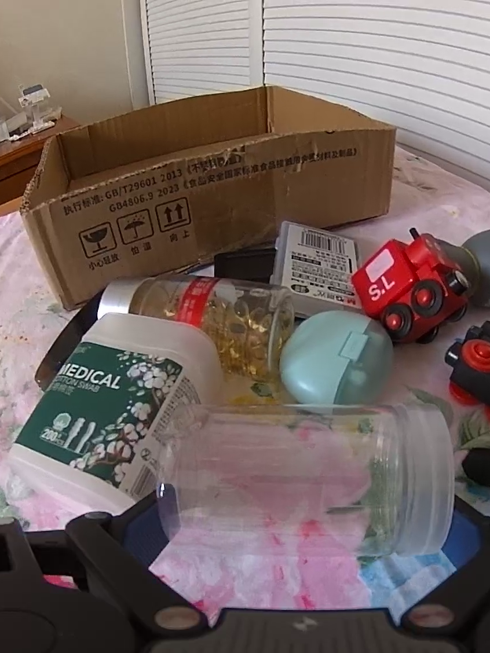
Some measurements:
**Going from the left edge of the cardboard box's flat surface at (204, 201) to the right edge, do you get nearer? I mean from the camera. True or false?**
False

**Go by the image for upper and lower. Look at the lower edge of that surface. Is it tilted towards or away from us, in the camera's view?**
Away

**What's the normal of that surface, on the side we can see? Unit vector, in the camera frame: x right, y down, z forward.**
x=0.36, y=0.59, z=-0.72

